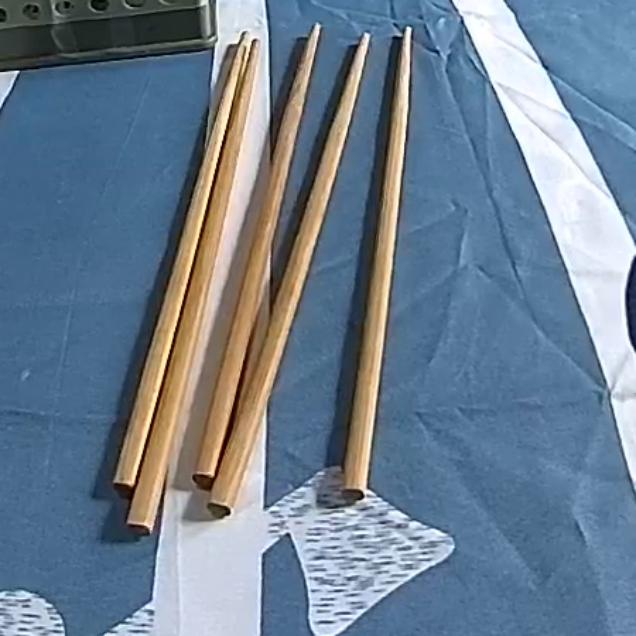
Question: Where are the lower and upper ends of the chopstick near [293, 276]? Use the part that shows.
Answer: [216, 514] and [365, 33]

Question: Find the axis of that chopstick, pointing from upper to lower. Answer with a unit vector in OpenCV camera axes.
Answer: x=-0.19, y=0.73, z=-0.66

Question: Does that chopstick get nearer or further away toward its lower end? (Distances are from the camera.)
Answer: nearer

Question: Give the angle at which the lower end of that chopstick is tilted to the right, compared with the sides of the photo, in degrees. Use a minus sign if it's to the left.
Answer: -17

